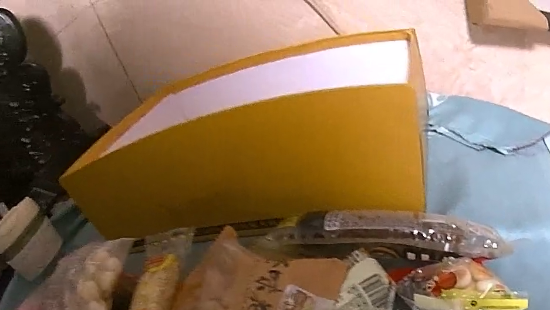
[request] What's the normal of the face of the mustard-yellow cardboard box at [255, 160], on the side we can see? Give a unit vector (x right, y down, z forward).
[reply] (-0.30, 0.52, -0.80)
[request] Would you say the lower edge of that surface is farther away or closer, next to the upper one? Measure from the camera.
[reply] farther away
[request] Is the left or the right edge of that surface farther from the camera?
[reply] left
